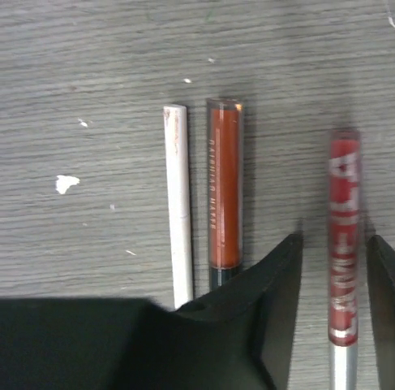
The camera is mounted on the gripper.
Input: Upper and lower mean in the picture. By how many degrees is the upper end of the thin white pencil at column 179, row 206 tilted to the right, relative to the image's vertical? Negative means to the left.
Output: -3
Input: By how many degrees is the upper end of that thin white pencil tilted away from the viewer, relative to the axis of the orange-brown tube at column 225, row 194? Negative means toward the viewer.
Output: -5
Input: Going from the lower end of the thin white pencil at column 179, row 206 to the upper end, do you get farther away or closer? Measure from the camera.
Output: closer
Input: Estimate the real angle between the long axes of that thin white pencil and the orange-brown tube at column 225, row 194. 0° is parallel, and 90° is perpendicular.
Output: 5°
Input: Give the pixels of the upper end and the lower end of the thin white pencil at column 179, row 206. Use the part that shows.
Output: column 174, row 105 and column 184, row 307
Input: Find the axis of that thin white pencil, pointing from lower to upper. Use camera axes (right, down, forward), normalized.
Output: (-0.02, -0.93, -0.36)
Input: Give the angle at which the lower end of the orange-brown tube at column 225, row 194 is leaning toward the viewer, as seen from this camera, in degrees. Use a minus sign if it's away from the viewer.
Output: -18
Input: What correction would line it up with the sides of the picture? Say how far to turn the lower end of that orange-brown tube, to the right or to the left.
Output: turn it to the left by 1°
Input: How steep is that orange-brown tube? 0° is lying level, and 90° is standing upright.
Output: 3°
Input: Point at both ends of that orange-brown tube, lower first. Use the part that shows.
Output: column 227, row 288 and column 225, row 98
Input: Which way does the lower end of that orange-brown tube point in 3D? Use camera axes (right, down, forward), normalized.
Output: (0.03, 0.96, 0.29)
